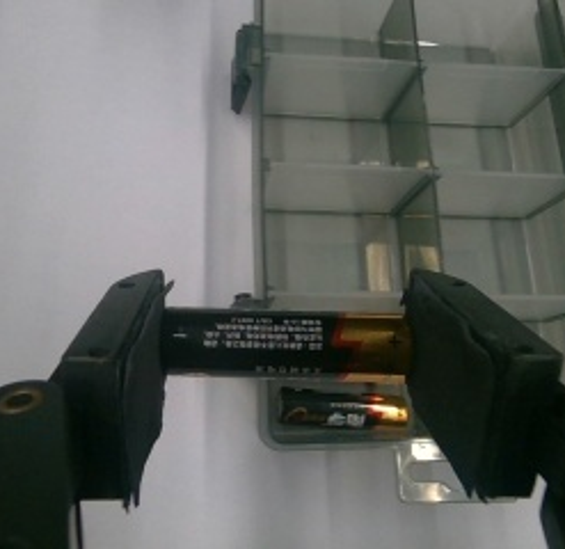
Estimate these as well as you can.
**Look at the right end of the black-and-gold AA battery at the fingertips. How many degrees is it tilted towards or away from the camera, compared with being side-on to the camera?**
away from the camera by 5°

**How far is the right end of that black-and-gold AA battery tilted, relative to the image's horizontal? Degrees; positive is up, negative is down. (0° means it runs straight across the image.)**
-2

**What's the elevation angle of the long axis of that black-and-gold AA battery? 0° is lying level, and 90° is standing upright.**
4°

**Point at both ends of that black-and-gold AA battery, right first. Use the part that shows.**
(x=410, y=350) and (x=161, y=340)

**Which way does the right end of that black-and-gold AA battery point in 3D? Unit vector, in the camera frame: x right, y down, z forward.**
x=1.00, y=0.04, z=0.08

